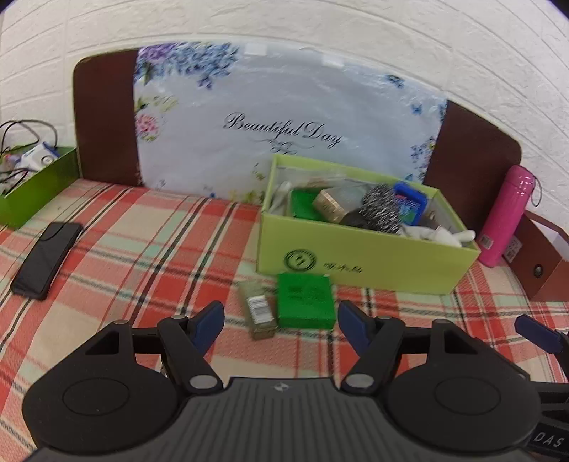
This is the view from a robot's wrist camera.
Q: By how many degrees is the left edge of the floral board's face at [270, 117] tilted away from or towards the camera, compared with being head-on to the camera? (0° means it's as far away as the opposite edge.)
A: away by 6 degrees
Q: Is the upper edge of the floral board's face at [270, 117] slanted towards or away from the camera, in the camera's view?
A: towards
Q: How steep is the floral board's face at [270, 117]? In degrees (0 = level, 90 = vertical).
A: 88 degrees
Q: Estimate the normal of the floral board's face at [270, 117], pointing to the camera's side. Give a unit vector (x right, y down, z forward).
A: x=-0.06, y=0.58, z=-0.81
